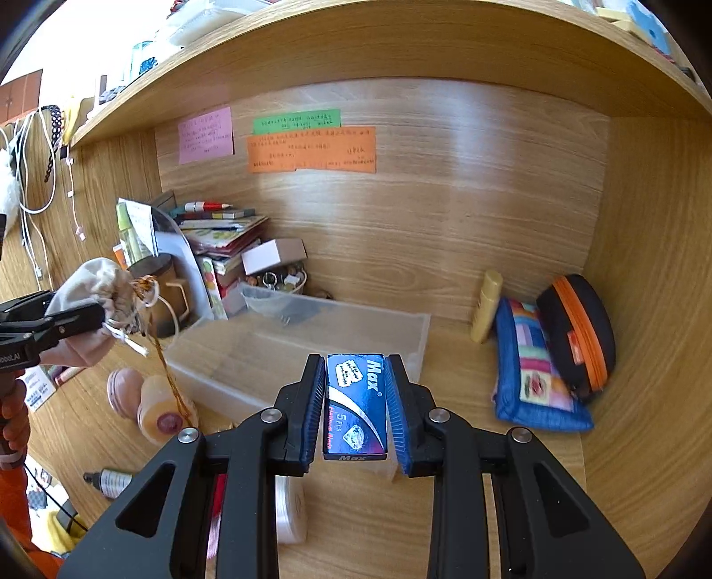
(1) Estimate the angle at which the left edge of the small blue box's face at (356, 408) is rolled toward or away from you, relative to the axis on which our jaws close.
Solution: Toward me by 2°
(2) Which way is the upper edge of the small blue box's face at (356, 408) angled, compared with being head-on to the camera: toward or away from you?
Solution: Away from me
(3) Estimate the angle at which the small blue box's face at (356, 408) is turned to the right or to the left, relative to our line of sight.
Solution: To the right by 4°
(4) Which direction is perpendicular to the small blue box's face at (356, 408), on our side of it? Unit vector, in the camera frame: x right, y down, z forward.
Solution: [0.05, -0.75, -0.66]
